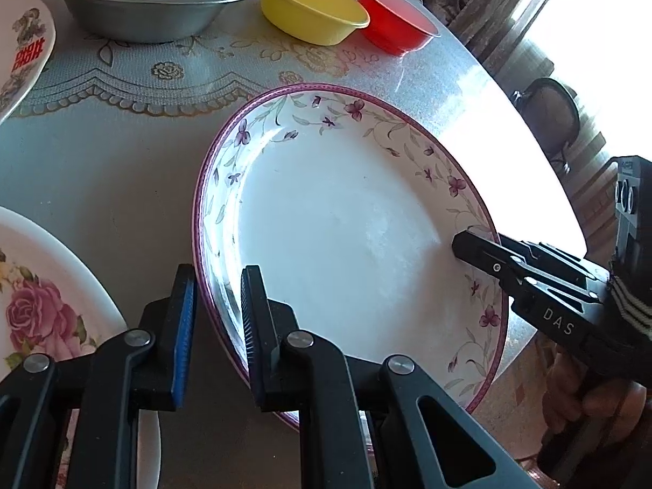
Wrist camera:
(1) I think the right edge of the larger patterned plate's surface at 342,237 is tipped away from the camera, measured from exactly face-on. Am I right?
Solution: yes
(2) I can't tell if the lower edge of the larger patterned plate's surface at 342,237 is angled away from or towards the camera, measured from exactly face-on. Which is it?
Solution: towards the camera
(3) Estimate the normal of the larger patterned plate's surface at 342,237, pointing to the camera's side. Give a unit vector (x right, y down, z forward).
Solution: (0.51, -0.36, -0.78)
